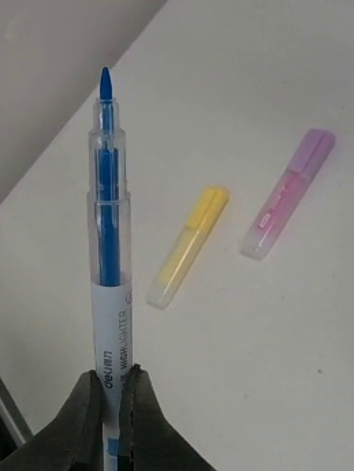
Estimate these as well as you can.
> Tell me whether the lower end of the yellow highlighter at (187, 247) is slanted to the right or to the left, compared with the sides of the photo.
to the left
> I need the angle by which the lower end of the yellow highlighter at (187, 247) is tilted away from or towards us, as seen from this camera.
towards us by 8 degrees
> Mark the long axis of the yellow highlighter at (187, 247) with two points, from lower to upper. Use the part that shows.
(153, 305) and (221, 187)
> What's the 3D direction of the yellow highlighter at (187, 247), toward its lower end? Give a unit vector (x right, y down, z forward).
[-0.49, 0.86, -0.15]
